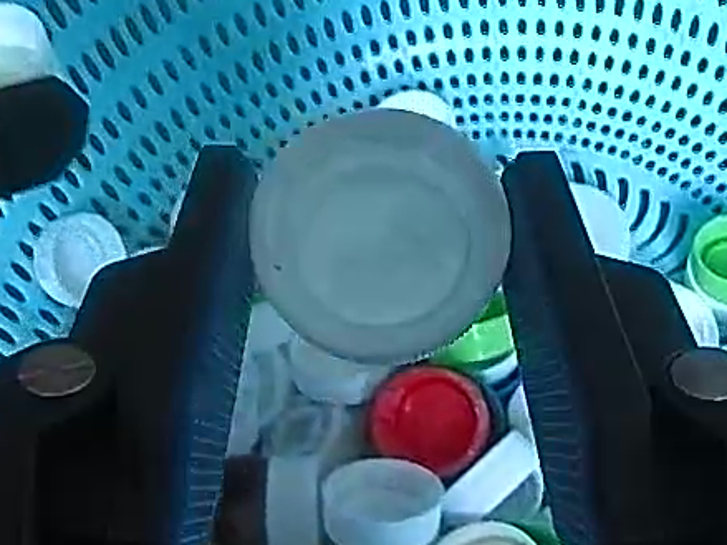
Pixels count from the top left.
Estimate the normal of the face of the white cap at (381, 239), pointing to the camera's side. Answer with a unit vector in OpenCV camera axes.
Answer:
(-0.11, -0.11, -0.99)
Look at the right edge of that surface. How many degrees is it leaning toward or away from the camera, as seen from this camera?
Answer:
Toward by 5 degrees
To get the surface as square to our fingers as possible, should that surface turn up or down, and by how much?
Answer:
Turn it down by 42 degrees
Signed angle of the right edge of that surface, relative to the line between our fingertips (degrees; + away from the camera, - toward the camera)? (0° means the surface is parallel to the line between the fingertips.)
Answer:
-6
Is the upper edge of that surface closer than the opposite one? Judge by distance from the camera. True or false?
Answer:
False
